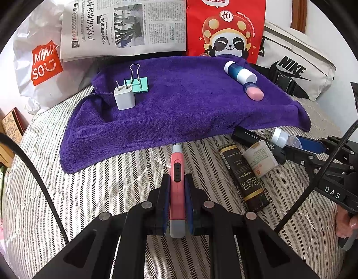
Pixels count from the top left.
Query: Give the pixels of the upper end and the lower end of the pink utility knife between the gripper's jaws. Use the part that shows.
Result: (177, 144) and (177, 237)
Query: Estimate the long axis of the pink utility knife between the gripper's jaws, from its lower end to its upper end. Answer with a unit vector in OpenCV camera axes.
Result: (-0.02, -0.81, 0.59)
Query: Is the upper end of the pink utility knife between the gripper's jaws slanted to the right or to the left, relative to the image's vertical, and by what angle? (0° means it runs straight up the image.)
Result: 0 degrees
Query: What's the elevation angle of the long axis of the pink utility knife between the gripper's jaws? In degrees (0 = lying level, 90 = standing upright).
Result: 3 degrees
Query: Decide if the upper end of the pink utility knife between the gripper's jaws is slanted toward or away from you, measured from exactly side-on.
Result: away from me
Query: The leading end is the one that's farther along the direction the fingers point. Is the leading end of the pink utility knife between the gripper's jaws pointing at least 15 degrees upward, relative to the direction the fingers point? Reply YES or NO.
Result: YES
